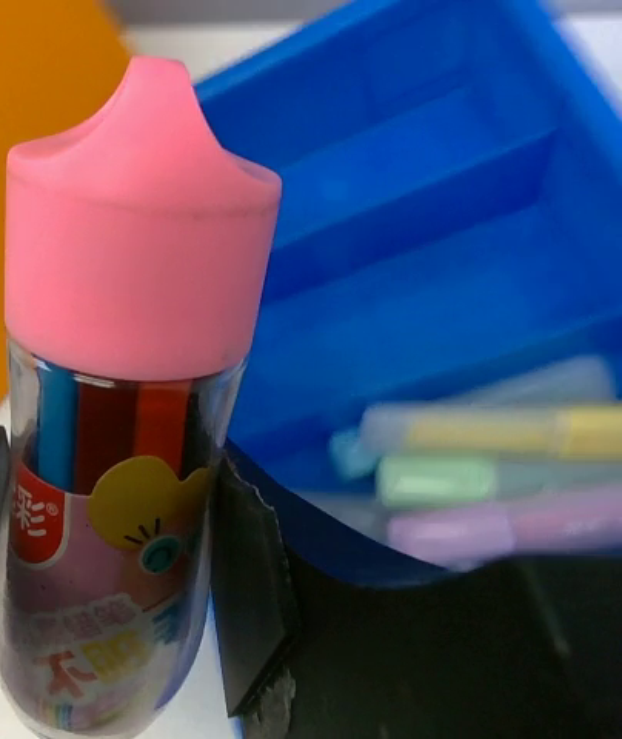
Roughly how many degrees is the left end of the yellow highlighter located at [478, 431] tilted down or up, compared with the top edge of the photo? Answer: Up by 3°
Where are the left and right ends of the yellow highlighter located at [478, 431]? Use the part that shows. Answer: [361, 425] and [621, 438]
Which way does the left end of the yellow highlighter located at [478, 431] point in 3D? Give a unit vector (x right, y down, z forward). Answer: [-1.00, -0.03, -0.03]
